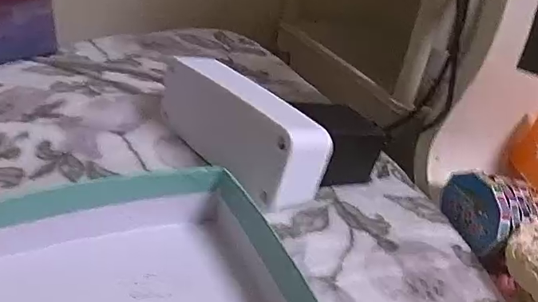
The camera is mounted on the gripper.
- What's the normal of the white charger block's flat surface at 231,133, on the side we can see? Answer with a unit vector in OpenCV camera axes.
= x=-0.74, y=0.05, z=-0.67
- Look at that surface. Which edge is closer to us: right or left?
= The right edge
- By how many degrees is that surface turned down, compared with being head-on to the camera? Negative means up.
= 4
